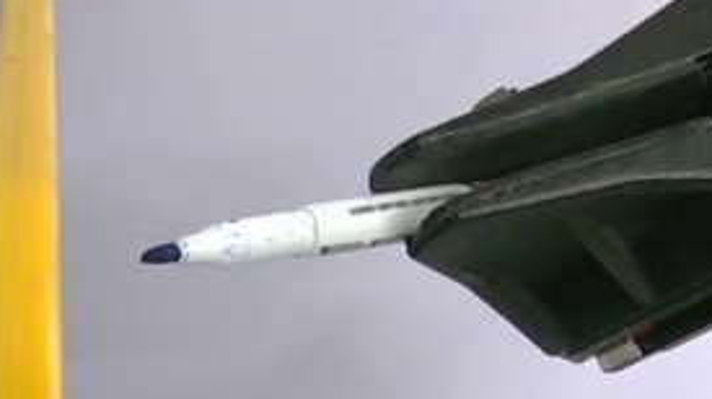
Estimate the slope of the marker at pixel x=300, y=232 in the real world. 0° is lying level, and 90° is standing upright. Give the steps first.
Ends: right x=471, y=201; left x=141, y=261
Axis, left to right (right, down, forward): [0.77, -0.10, 0.63]
Up: [0.89, -0.46, 0.01]
Result: 48°
